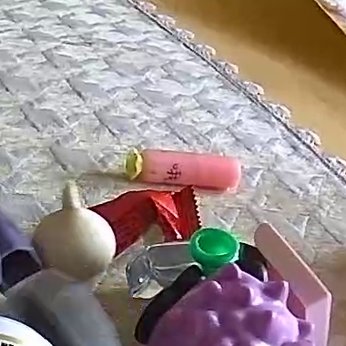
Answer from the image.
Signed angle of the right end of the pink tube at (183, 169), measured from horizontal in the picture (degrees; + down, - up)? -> 5
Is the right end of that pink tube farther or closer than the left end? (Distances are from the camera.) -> Farther.
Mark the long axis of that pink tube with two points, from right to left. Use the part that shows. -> (240, 174) and (125, 164)
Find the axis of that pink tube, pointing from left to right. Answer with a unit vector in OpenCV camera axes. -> (0.90, 0.05, 0.43)
